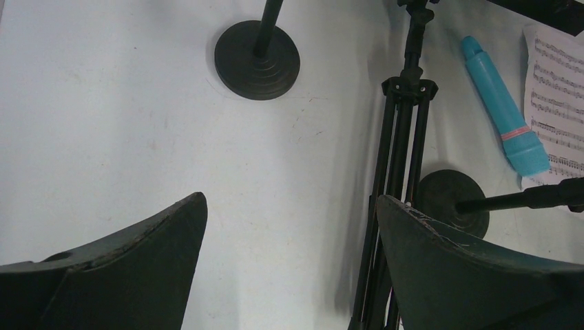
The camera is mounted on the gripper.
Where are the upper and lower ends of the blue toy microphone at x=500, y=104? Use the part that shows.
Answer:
x=465, y=37 and x=536, y=174
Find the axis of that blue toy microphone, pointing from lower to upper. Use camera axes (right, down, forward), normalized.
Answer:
(-0.30, -0.93, 0.23)
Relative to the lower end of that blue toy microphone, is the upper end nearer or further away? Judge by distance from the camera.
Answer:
Further away.
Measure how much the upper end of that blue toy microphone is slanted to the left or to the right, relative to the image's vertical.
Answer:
To the left by 27 deg.
